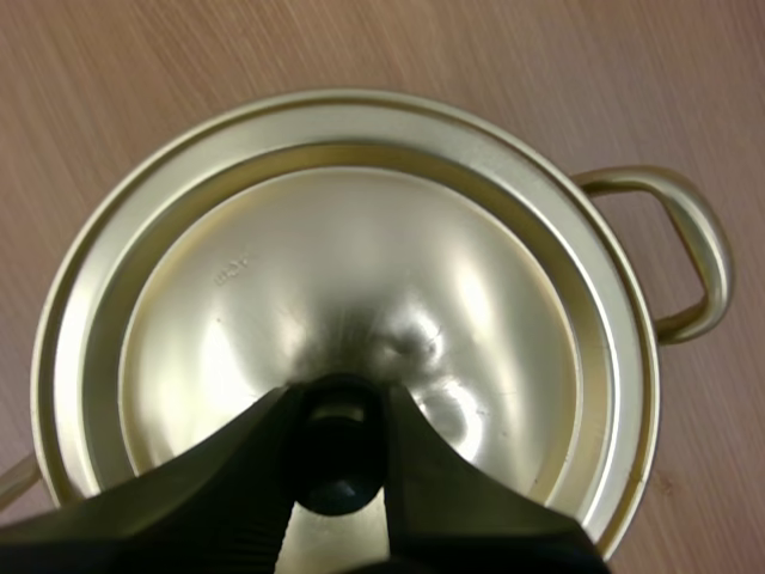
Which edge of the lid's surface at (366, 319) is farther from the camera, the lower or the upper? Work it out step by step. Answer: Normal (right, down, forward): [0.01, 0.08, -1.00]
Result: lower
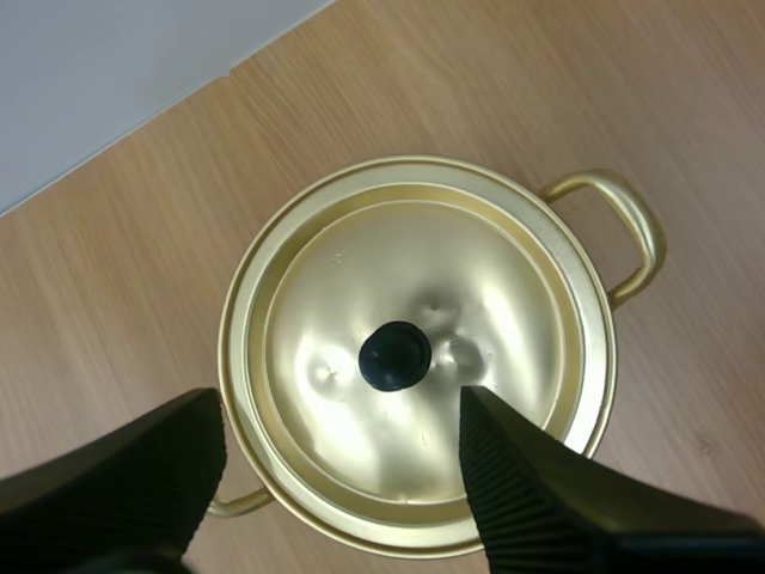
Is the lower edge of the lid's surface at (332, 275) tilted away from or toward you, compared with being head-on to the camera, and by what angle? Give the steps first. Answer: Normal (right, down, forward): [-0.18, -0.09, -0.98]
Result: 7° toward
